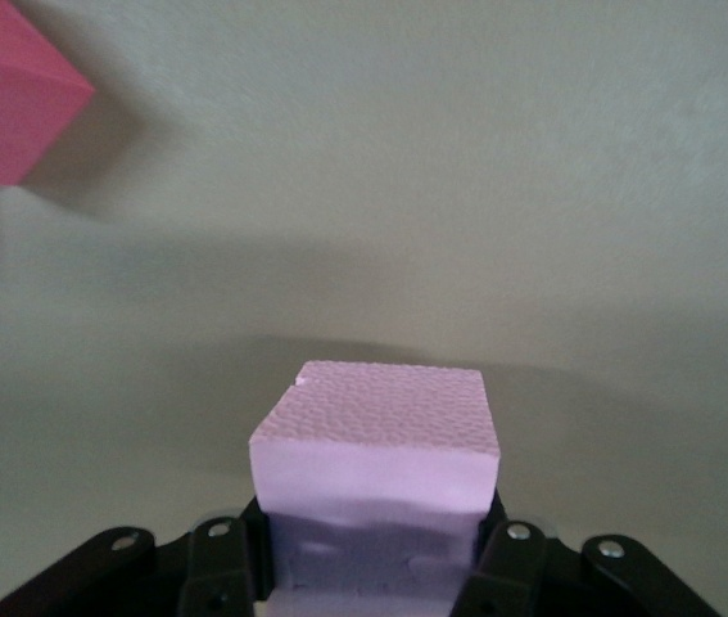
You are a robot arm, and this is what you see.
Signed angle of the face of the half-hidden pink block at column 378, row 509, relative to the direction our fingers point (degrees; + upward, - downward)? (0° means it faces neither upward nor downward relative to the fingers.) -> -9
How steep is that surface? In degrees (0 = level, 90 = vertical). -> 2°
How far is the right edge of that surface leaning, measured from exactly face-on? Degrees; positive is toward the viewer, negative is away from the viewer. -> 5
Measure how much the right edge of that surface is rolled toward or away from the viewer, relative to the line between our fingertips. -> 1° toward the viewer
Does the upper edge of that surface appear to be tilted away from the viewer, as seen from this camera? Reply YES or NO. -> NO
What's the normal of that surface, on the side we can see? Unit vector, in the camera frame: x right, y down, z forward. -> x=-0.11, y=0.23, z=-0.97
